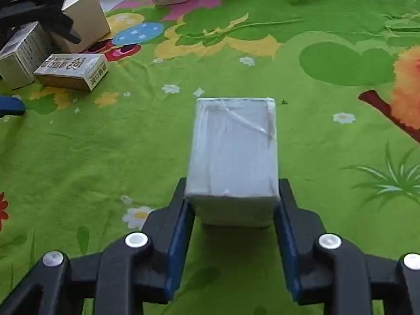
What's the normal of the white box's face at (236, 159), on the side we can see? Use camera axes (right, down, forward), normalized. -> (-0.10, -0.45, -0.89)
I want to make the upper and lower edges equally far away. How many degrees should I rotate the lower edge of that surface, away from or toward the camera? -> Turn it away from the camera by 27°.
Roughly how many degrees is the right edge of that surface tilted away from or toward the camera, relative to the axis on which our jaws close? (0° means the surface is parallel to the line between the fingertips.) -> Toward by 2°.
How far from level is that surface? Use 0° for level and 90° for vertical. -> 9°.
